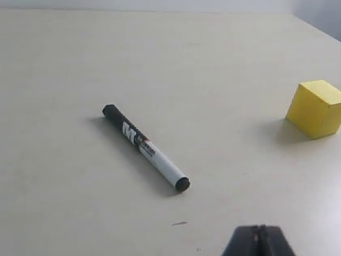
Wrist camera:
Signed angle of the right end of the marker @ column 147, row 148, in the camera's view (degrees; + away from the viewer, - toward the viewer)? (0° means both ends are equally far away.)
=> -38
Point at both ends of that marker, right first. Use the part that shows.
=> column 187, row 188 and column 105, row 106
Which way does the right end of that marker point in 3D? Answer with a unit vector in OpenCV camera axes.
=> [0.58, 0.54, -0.61]
